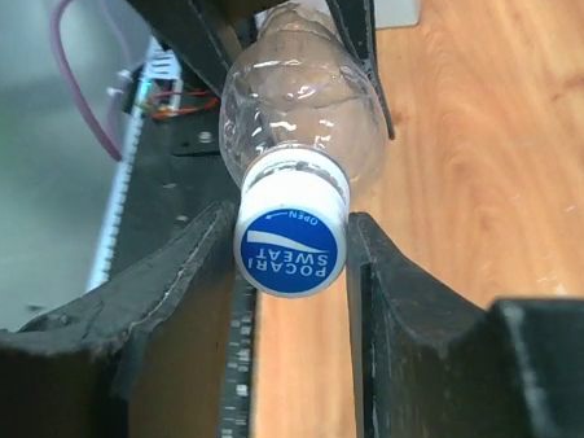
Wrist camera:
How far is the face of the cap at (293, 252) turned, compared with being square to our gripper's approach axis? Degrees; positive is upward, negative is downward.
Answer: 33
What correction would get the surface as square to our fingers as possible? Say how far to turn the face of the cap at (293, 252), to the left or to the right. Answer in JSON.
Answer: {"turn": "left", "degrees": 3}
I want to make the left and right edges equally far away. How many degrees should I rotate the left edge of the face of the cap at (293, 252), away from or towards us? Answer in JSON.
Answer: {"turn": "none", "degrees": 0}
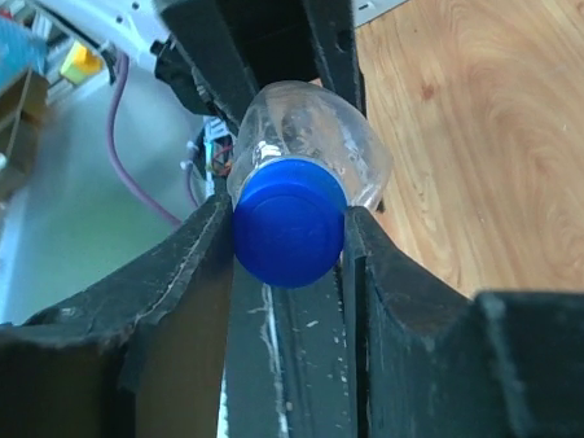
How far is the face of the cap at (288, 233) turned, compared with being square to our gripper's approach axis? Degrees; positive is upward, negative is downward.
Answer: 39
